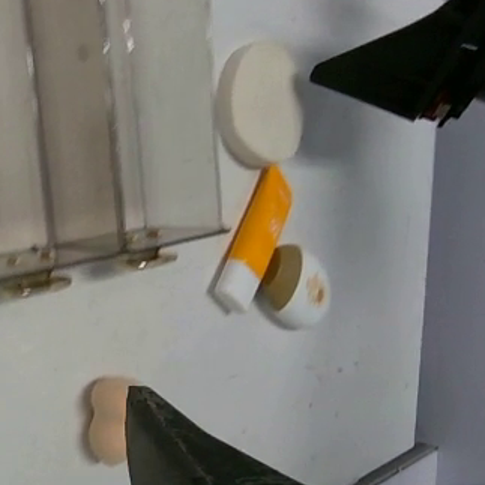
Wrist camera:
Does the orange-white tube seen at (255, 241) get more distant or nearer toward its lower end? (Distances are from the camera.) Nearer.
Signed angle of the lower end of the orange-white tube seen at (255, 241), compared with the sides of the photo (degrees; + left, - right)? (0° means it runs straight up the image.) 21
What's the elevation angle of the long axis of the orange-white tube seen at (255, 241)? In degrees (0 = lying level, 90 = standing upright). 3°.
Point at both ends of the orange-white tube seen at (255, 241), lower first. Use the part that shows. (229, 310) and (283, 167)
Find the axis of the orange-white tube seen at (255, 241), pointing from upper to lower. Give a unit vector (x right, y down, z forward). [-0.29, 0.83, -0.47]
